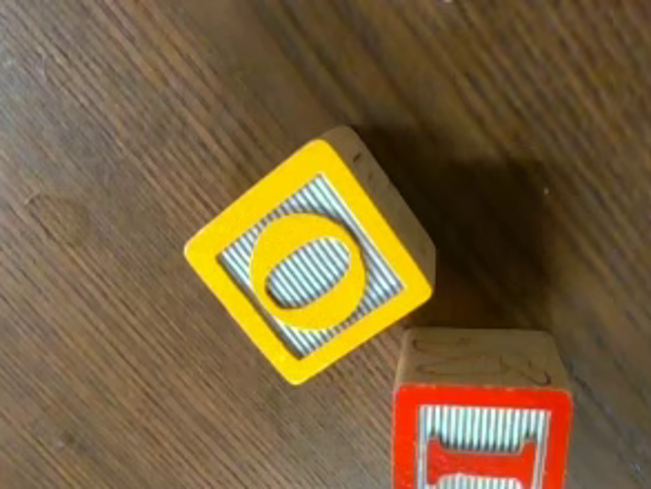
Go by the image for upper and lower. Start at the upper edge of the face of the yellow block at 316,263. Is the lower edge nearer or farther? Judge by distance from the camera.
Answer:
farther
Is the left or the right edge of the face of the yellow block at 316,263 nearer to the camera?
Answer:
the right edge
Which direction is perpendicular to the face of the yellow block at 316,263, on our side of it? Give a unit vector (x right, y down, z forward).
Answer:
x=-0.14, y=0.20, z=-0.97
